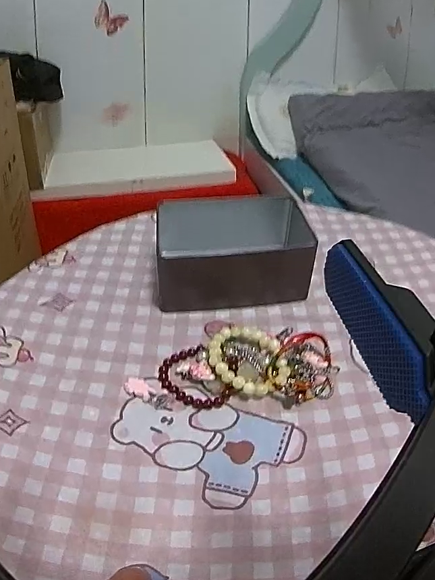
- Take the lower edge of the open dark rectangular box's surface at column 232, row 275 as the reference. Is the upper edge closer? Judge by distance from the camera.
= yes
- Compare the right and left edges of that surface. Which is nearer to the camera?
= left
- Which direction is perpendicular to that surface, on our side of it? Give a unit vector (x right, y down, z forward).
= [0.13, 0.66, -0.74]
